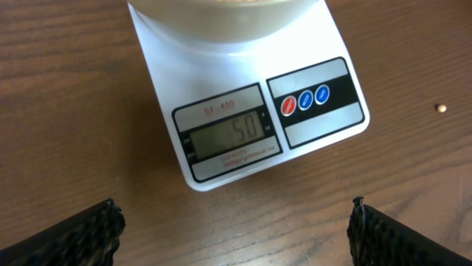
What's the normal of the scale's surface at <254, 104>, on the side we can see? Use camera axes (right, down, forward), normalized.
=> (0.12, -0.04, -0.99)
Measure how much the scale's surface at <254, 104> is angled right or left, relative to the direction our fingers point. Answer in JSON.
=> {"direction": "right", "degrees": 9}
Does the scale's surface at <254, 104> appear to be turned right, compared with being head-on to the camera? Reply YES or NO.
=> YES
